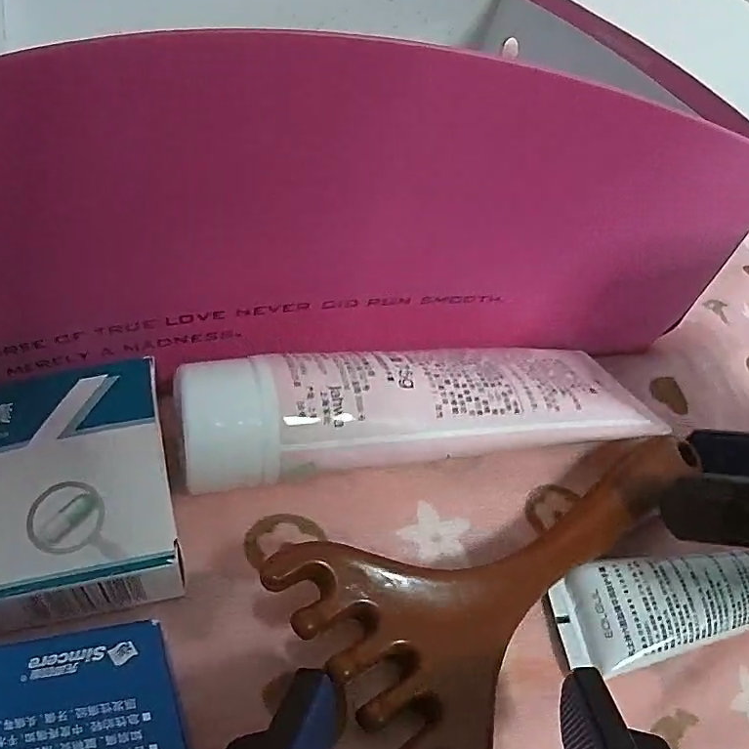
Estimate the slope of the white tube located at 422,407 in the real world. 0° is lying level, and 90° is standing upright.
7 degrees
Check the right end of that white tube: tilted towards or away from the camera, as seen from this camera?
Away
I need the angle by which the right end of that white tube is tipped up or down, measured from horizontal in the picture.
4 degrees up
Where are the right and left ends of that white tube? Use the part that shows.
668,397 and 178,431
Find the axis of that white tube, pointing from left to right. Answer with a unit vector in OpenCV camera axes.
x=0.90, y=-0.04, z=0.43
